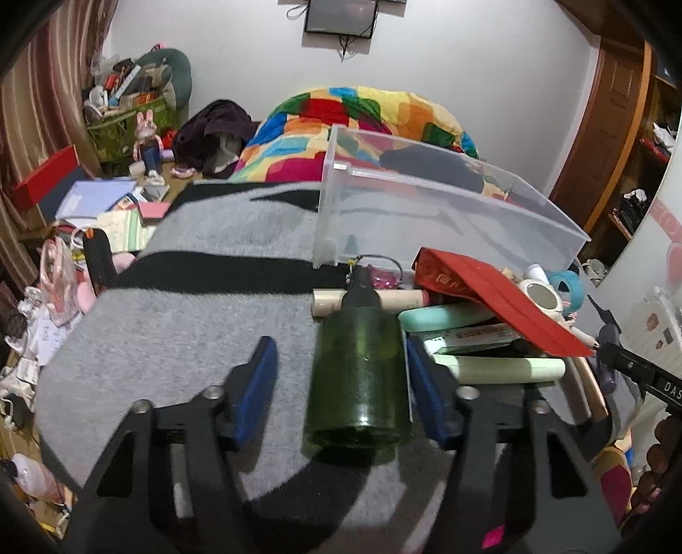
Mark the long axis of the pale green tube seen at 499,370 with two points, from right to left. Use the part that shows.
565,371 and 431,366

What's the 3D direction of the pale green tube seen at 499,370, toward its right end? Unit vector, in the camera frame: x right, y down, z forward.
x=0.98, y=0.18, z=0.00

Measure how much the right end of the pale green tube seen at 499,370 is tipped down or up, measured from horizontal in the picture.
2° down

